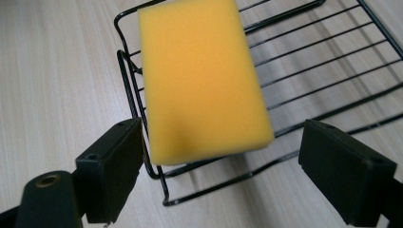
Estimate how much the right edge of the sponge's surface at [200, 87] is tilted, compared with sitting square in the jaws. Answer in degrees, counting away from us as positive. -7
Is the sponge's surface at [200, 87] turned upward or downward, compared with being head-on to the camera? up
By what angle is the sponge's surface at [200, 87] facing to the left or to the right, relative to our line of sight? left by 8°
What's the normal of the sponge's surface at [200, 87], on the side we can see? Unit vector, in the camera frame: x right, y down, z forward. x=-0.11, y=-0.29, z=-0.95
